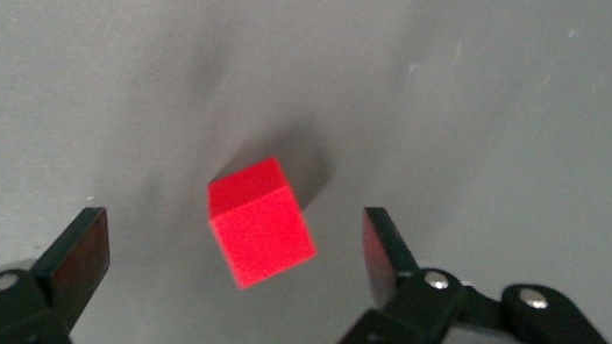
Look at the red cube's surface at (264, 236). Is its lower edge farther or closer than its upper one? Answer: Farther.
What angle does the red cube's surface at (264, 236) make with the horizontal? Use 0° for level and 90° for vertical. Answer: 2°.
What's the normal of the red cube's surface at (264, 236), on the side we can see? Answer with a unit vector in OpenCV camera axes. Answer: (0.21, 0.33, -0.92)
